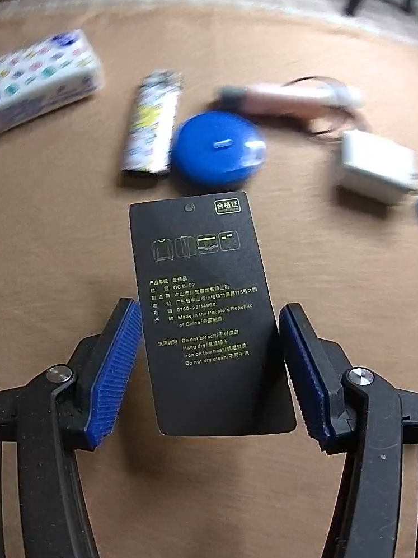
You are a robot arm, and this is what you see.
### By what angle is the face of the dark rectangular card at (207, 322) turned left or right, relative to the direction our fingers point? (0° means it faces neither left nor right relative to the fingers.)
1 degree left.

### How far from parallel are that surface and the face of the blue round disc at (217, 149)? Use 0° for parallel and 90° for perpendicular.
7 degrees.

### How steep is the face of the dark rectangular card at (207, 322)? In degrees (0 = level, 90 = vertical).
8 degrees.

